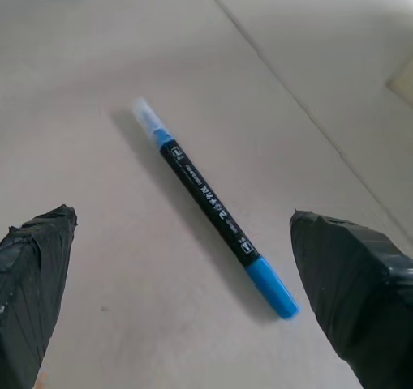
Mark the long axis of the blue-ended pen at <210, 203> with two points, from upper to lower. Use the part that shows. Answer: <136, 101> and <292, 316>
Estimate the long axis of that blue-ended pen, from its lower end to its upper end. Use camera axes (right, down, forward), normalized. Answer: [-0.57, -0.80, 0.20]
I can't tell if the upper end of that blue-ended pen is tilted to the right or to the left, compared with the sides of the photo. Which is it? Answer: to the left
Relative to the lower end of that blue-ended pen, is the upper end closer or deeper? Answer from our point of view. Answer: deeper
